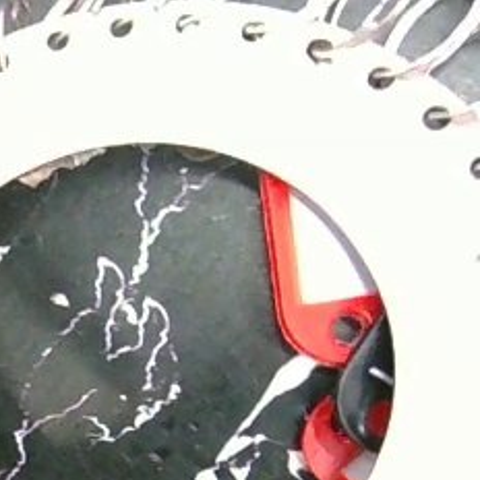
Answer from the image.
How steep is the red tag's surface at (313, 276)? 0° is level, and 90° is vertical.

5 degrees.

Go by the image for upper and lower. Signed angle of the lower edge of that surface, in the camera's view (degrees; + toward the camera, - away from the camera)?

0

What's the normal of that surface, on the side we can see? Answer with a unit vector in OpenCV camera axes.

x=-0.16, y=-0.04, z=-0.99

